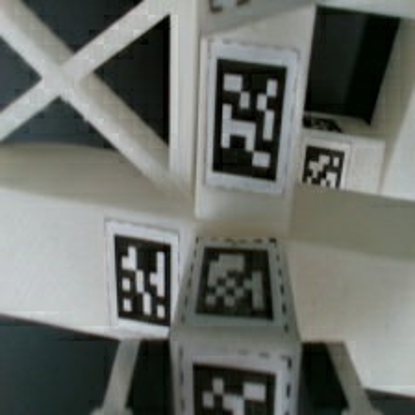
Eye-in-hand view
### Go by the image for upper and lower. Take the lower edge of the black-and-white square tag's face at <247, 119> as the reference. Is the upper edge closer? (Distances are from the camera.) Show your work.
Normal (right, down, forward): x=-0.10, y=0.41, z=-0.91
Result: yes

